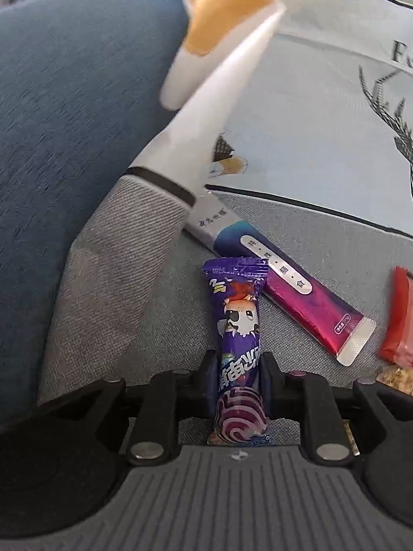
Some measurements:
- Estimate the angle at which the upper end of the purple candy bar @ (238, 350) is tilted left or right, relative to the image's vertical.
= 5 degrees left.
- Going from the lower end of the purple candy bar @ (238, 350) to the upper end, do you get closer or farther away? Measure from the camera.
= Farther away.
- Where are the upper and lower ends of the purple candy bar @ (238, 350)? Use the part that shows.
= (231, 256) and (246, 443)
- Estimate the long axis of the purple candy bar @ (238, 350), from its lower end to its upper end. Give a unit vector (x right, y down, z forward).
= [-0.03, -0.88, 0.47]
